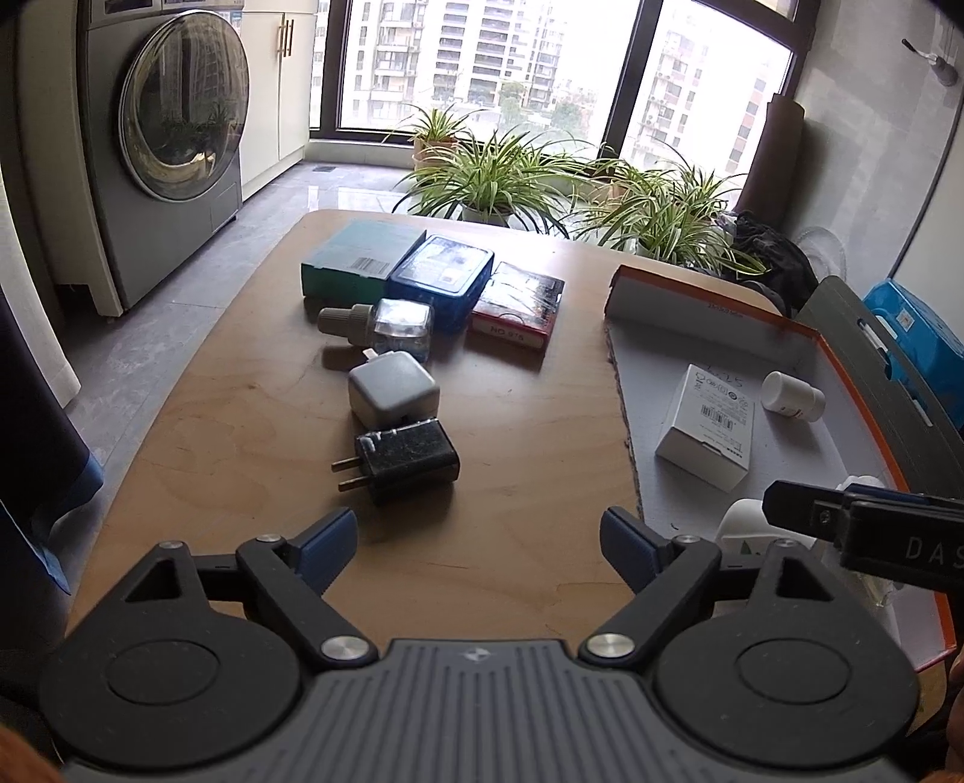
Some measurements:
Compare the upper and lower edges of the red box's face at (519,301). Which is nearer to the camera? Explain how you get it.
Normal (right, down, forward): [0.16, -0.71, -0.68]
Result: Lower
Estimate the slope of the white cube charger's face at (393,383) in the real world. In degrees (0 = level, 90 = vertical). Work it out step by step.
Normal (right, down, forward): [0.16, -0.68, -0.72]
Up: [0.15, -0.72, -0.68]
Result: 3°
